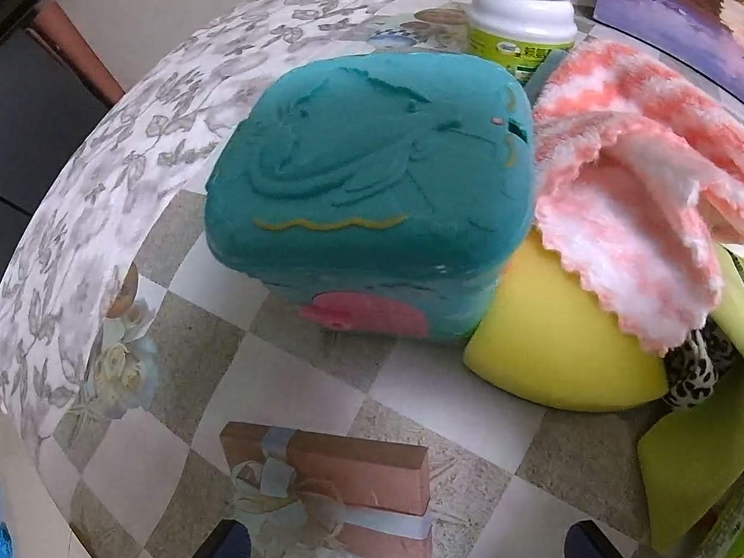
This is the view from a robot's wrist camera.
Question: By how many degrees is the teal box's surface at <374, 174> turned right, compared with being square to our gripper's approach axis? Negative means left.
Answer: -5

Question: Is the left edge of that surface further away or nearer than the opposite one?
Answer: further away

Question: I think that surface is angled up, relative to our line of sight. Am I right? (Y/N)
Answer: Y

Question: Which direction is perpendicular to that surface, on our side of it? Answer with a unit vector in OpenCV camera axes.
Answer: x=-0.16, y=-0.33, z=-0.93

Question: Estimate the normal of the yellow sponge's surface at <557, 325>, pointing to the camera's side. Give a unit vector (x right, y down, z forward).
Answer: x=-0.25, y=-0.42, z=-0.87

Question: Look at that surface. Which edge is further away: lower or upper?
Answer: upper

